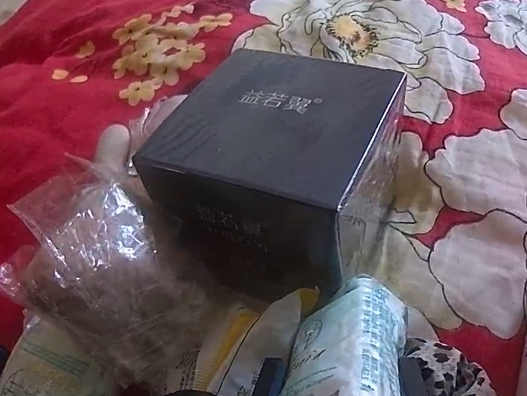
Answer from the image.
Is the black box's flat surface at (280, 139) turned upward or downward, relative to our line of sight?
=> Upward.
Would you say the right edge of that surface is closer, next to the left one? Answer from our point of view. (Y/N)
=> Y
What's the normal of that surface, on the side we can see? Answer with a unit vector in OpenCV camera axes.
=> (-0.17, -0.65, -0.74)
